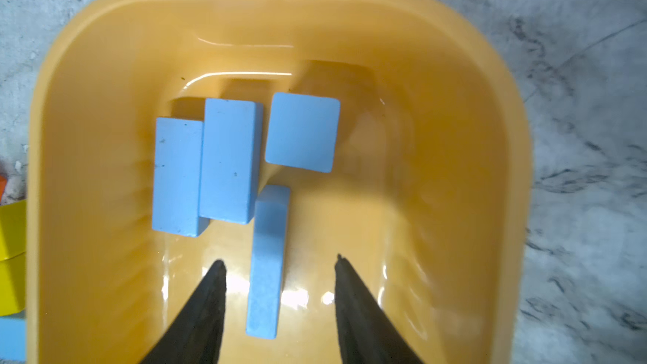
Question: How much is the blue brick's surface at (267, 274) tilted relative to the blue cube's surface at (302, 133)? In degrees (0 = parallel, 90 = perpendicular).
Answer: 1 deg

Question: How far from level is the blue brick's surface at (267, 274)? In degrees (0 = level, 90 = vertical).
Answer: 2 deg

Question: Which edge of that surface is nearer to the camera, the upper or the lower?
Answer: upper

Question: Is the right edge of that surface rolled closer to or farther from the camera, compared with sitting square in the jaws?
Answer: closer

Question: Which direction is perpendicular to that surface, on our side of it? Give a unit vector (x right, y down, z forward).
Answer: [0.02, 0.23, -0.97]

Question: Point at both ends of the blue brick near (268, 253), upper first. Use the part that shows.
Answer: (273, 185) and (261, 338)

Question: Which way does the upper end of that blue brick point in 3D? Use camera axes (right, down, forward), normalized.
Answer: [0.11, -0.97, -0.21]

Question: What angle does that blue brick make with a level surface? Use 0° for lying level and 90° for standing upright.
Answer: 0 deg

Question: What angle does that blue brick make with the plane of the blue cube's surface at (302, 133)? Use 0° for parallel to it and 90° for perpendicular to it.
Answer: 1 deg

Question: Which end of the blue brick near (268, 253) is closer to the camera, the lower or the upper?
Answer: upper

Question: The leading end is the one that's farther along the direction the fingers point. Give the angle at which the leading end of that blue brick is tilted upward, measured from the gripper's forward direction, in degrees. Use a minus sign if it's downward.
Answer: 67

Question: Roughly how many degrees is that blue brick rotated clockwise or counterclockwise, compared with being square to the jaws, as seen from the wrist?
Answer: CW by 5 deg

